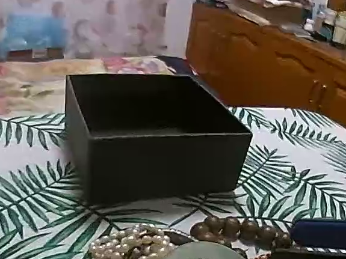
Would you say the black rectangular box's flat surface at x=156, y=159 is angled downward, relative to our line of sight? yes
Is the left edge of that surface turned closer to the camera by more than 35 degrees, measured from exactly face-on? no
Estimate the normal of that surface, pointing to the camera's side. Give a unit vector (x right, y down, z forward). (0.35, 0.48, -0.80)
